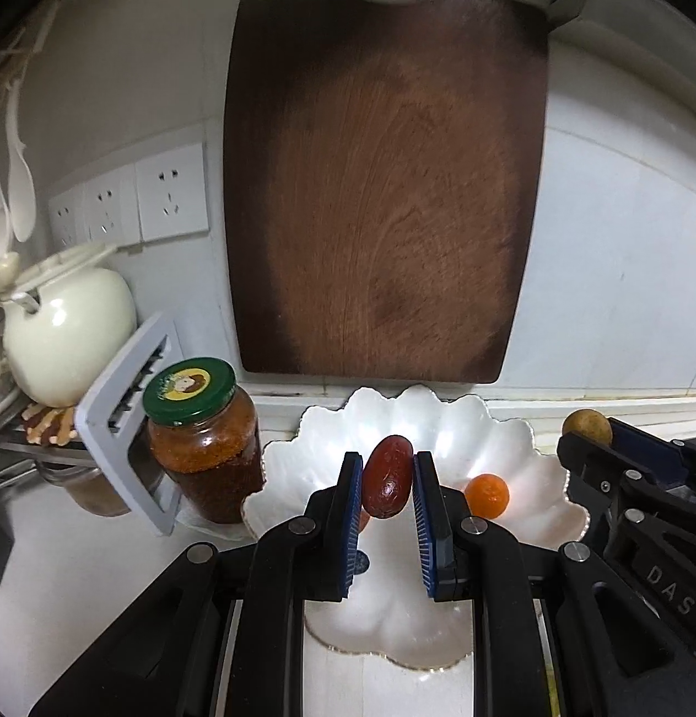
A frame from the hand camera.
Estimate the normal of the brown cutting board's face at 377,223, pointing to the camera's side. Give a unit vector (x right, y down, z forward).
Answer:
(-0.09, 0.51, -0.86)
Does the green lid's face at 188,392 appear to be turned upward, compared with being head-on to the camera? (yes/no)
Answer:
yes
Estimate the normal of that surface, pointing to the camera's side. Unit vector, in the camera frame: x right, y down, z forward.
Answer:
(0.00, -0.83, -0.56)
